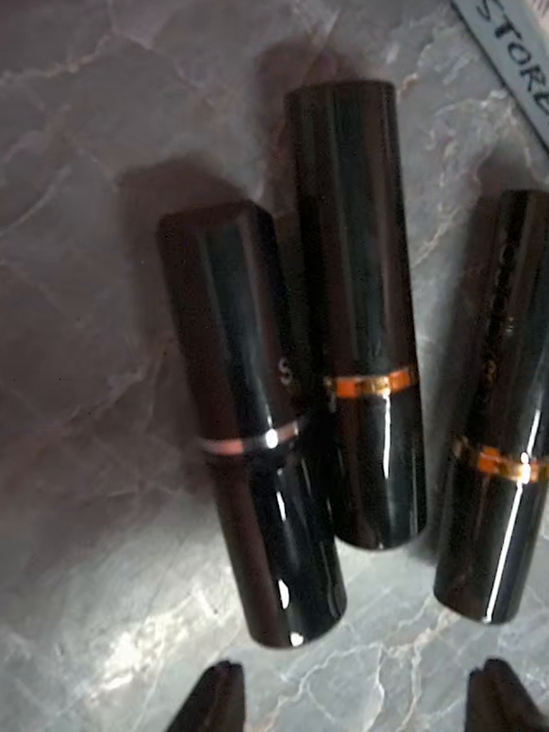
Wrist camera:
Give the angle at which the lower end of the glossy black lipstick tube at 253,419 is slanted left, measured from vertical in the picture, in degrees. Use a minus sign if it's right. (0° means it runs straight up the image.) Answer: -13
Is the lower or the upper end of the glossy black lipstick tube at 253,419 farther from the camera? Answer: The lower end
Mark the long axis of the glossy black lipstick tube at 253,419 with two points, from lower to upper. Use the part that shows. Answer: 304,644 and 205,207
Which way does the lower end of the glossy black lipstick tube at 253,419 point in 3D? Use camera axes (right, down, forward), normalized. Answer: (0.22, 0.95, 0.24)
